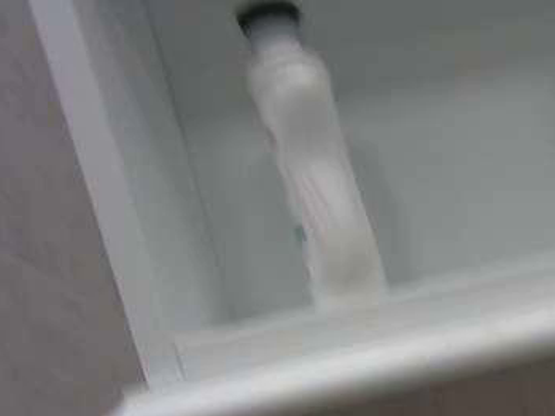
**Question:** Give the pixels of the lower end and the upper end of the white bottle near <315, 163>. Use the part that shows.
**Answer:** <353, 300> and <269, 1>

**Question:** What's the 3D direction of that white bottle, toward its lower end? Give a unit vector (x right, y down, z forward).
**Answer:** x=0.21, y=0.90, z=-0.39

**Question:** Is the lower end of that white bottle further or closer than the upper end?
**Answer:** Closer.

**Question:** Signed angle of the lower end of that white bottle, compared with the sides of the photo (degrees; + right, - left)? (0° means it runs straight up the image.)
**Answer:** 16

